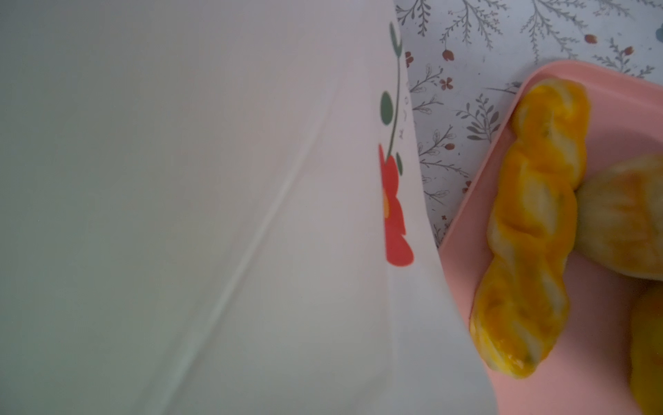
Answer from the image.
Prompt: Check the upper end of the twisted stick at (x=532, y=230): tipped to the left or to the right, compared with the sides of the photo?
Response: Right.

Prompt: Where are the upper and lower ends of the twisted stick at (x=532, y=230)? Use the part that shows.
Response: (x=556, y=78) and (x=509, y=378)

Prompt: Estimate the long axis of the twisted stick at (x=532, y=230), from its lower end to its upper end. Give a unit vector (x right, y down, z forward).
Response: x=0.24, y=-0.97, z=0.07

